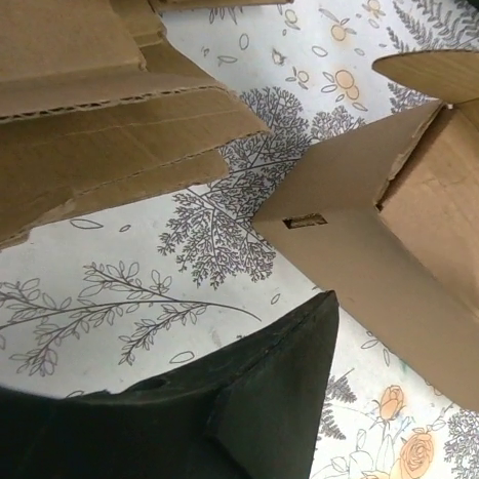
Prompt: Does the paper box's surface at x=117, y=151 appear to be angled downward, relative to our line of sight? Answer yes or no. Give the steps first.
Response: Normal (right, down, forward): [-0.04, -0.68, -0.74]
Result: No

